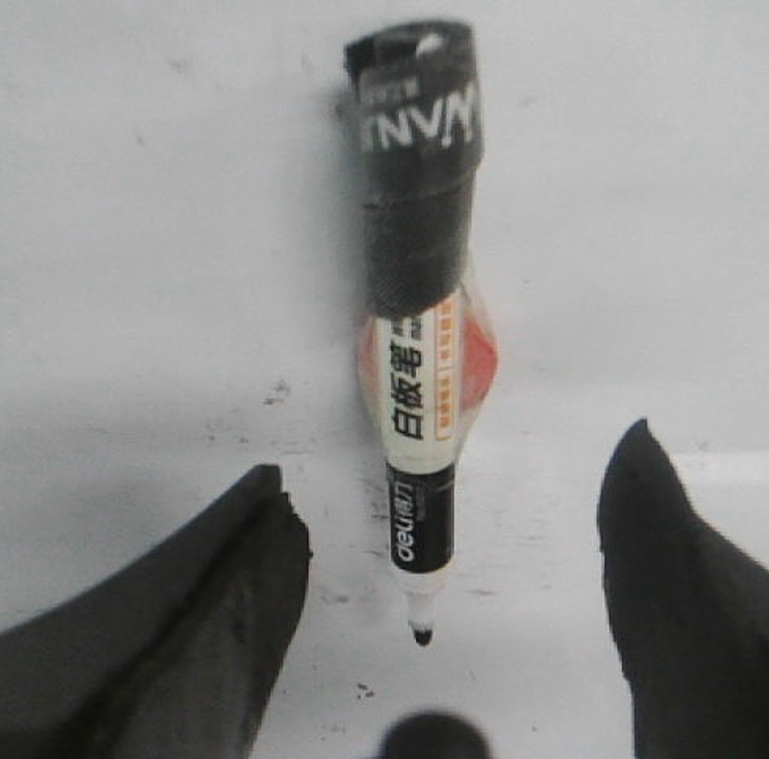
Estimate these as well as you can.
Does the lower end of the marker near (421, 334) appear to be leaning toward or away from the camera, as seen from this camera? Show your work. Ends: lower (420, 644); upper (421, 21)
Axis, upper to lower (right, down, forward): [0.02, 0.84, 0.55]
Result: away
